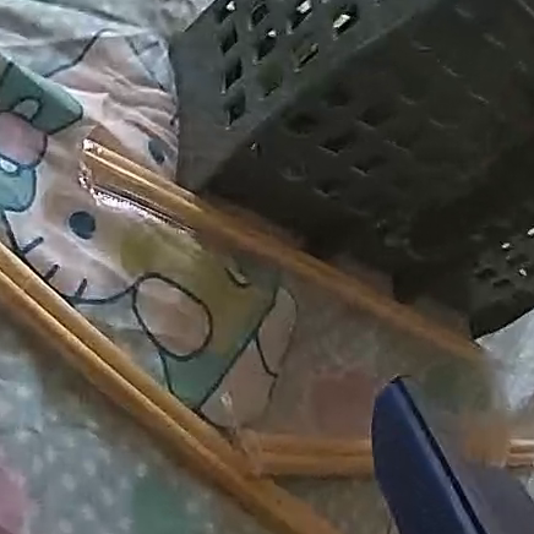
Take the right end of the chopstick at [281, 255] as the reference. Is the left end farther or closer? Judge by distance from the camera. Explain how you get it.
Ends: left [80, 155]; right [480, 356]
Axis, right to left (right, down, forward): (-0.70, -0.34, -0.63)
Result: Closer
